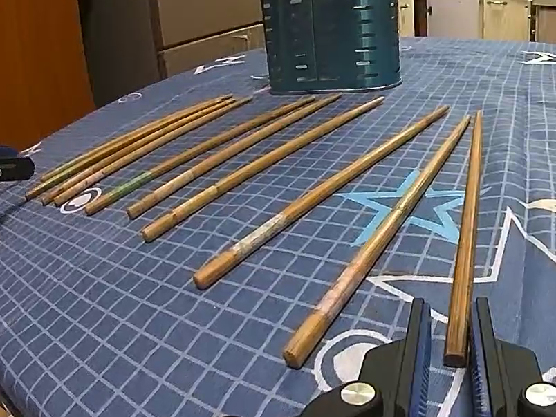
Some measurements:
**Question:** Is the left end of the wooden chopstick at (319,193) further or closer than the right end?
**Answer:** Closer.

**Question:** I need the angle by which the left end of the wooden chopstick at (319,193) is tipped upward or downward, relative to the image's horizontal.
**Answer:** Down by 35°.

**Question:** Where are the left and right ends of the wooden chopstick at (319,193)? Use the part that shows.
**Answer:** (195,284) and (448,108)

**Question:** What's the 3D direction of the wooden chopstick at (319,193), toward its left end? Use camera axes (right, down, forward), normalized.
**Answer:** (-0.68, 0.45, -0.57)

